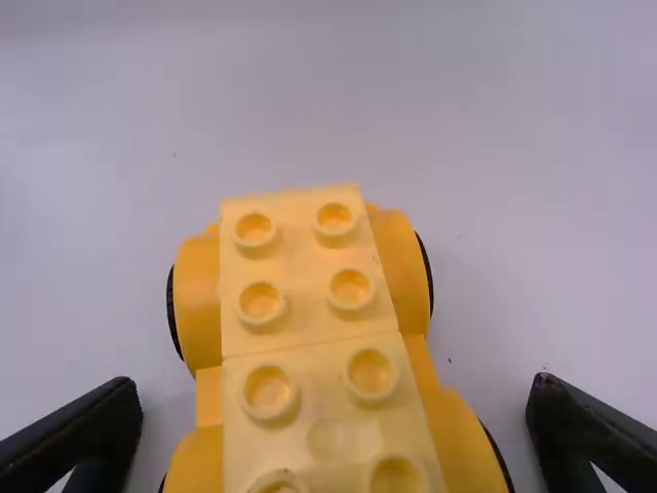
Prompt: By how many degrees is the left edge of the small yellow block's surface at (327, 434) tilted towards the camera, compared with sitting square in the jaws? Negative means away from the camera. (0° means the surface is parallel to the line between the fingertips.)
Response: -1

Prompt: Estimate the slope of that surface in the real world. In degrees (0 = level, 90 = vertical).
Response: 1 deg

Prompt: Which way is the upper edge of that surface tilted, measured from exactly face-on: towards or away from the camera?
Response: away

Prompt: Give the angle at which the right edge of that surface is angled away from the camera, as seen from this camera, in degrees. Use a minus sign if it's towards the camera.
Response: -2

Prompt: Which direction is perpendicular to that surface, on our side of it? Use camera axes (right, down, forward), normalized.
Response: (-0.03, -0.59, -0.81)

